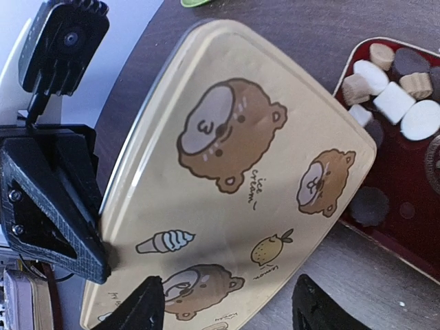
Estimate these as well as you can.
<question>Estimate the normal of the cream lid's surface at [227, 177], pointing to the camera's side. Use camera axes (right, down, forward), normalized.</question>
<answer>x=0.35, y=0.43, z=-0.83</answer>
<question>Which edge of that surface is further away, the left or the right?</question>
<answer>Right</answer>
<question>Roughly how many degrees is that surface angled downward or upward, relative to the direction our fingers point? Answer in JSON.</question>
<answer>{"direction": "down", "degrees": 4}</answer>
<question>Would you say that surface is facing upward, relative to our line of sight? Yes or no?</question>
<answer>No</answer>
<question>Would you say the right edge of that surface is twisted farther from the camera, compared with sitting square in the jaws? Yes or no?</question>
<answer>Yes</answer>
